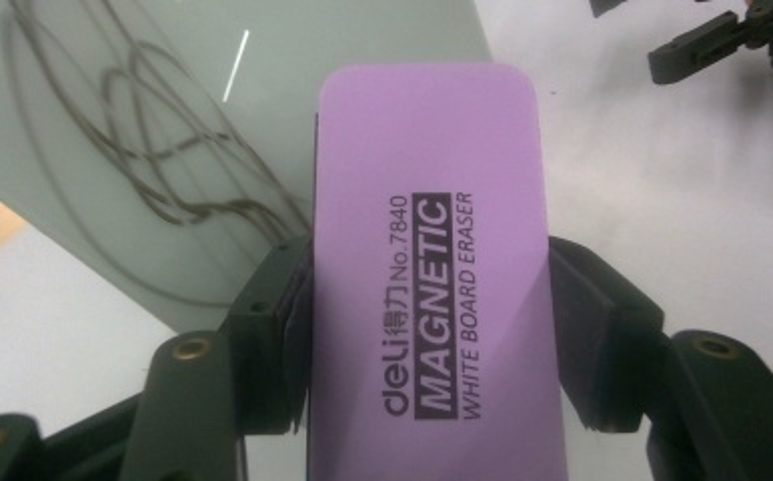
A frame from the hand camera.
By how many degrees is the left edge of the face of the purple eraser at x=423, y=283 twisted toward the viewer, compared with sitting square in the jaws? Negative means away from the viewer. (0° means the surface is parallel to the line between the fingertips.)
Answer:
0
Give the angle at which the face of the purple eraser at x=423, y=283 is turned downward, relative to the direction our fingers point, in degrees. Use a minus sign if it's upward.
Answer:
-27
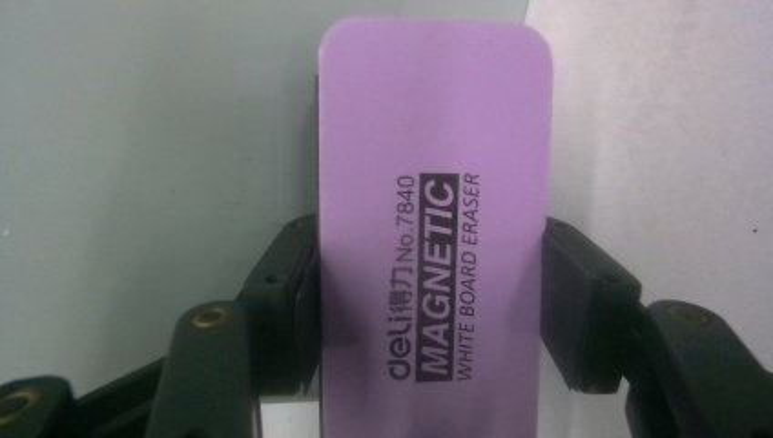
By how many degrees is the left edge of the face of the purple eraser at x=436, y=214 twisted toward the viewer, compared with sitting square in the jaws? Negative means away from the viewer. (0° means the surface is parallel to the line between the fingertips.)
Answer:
0
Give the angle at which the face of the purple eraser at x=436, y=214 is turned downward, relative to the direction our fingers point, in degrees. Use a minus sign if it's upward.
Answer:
-12
